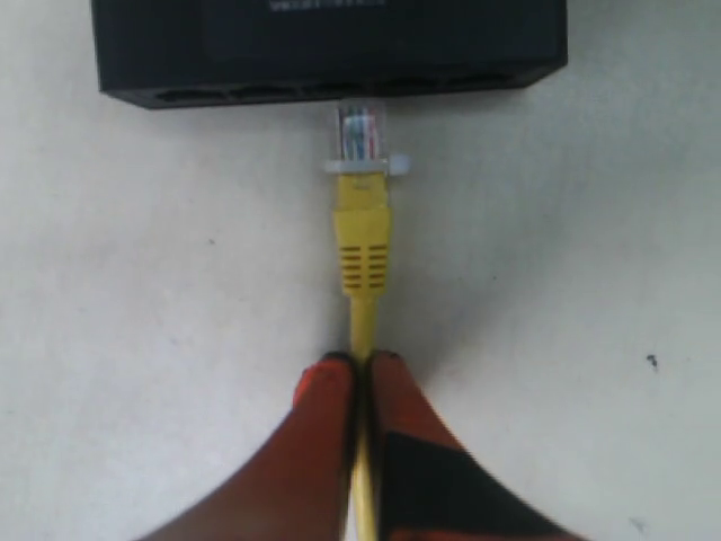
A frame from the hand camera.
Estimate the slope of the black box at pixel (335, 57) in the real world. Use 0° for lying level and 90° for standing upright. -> 0 degrees
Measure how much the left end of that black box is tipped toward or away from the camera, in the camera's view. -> 2 degrees away from the camera
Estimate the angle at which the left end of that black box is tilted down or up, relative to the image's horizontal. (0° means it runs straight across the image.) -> 2 degrees down
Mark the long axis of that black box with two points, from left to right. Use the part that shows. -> (97, 65) and (568, 46)
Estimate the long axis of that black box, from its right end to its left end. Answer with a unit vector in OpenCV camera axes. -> [-1.00, 0.04, 0.00]
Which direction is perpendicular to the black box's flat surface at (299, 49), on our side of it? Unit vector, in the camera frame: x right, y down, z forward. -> [-0.01, 0.18, -0.98]
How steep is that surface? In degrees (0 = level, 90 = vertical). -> 2 degrees
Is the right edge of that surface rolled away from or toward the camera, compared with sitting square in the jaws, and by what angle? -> 1 degree toward the camera
